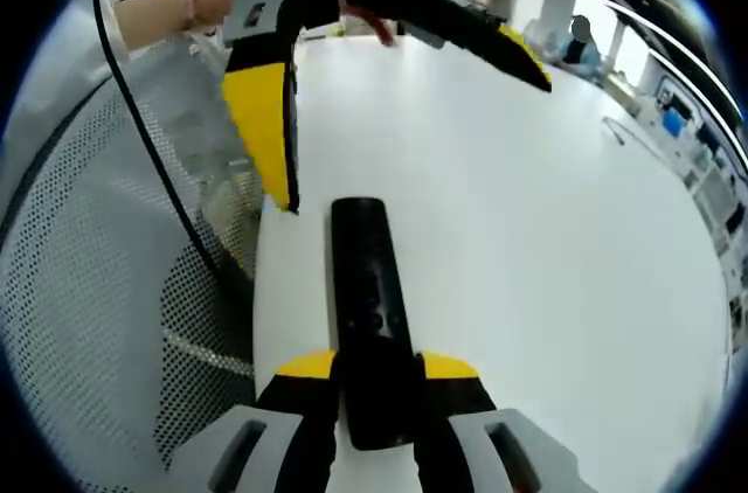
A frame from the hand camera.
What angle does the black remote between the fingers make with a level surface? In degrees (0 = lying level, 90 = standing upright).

6 degrees.

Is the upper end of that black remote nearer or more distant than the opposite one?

More distant.

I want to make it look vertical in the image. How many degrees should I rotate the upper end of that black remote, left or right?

Turn it 6 degrees right.

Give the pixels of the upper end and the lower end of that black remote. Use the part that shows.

column 359, row 197 and column 386, row 448

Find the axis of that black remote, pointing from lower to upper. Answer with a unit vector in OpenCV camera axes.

[-0.10, -0.81, 0.58]

